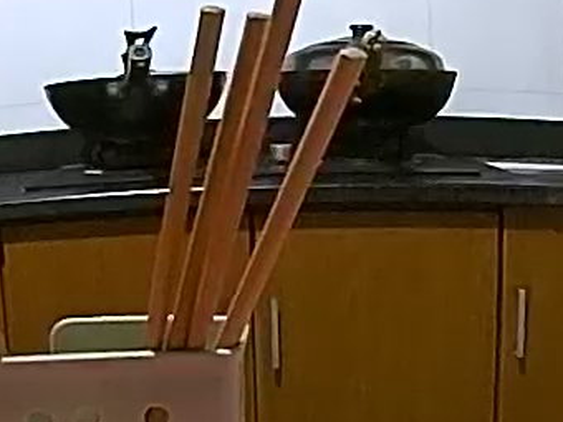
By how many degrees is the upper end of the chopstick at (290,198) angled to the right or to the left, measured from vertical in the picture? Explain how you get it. Ends: upper (356,47); lower (224,351)
Result: 23° to the right
